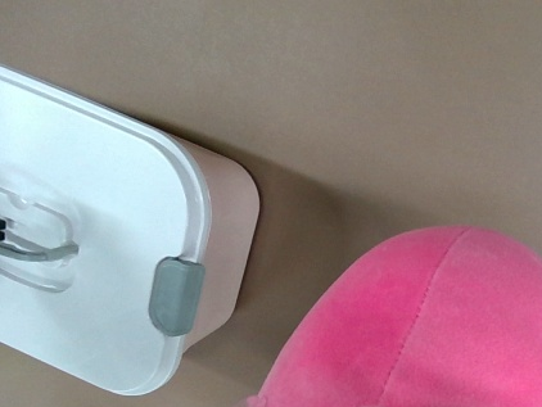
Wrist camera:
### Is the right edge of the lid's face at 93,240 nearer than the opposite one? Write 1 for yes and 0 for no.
1

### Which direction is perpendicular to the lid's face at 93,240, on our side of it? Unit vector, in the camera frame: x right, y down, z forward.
x=-0.49, y=0.04, z=-0.87

